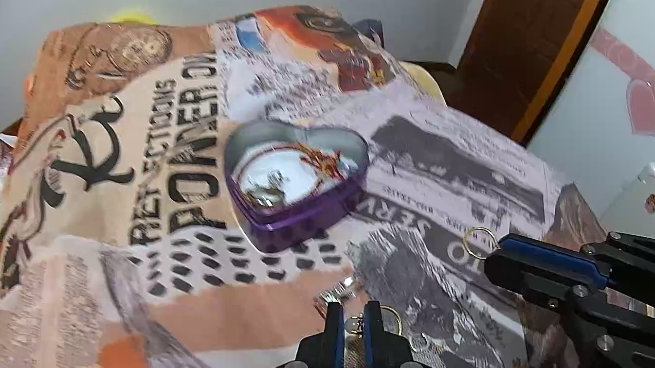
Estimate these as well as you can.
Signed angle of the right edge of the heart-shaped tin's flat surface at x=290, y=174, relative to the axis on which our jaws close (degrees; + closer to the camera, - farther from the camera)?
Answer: -1
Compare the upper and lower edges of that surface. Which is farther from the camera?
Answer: The upper edge.
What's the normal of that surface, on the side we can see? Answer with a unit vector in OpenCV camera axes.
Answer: [-0.04, -0.71, -0.70]
